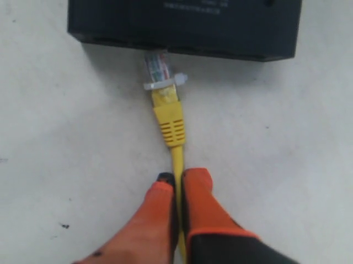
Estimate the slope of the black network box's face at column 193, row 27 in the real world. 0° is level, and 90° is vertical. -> 3 degrees
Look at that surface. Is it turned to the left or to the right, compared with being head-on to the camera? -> to the right
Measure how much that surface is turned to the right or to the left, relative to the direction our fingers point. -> to the right by 8 degrees
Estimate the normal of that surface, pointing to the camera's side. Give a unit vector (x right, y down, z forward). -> [0.16, 0.21, -0.96]
